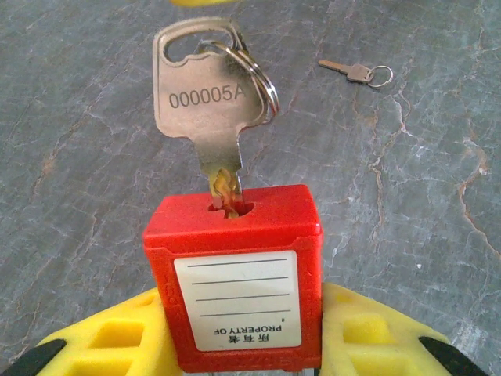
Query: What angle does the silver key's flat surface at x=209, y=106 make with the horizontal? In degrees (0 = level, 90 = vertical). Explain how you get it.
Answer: Normal (right, down, forward): x=-0.02, y=0.30, z=-0.95
Up: x=-0.06, y=-0.45, z=-0.89
Result: 44 deg
